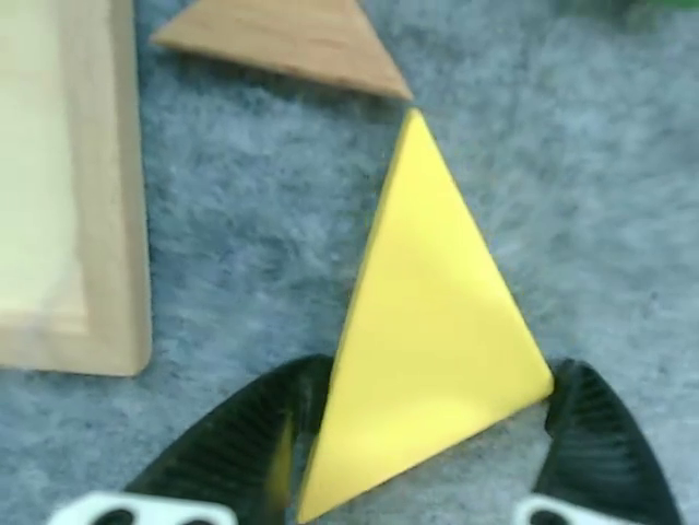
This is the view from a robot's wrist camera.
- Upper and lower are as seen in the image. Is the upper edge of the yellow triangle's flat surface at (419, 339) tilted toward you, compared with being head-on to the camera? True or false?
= true
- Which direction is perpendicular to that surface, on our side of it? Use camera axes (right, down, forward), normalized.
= x=0.04, y=0.29, z=-0.96
